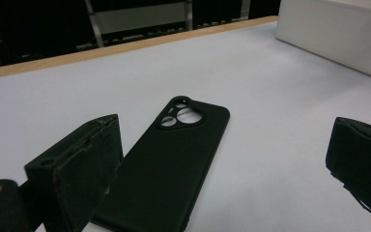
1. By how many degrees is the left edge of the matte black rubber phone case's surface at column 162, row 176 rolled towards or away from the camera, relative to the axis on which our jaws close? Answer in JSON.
{"direction": "towards", "degrees": 2}
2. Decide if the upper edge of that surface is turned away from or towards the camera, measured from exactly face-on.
Away
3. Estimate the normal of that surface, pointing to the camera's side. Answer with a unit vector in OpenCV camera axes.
x=-0.03, y=-0.77, z=-0.64
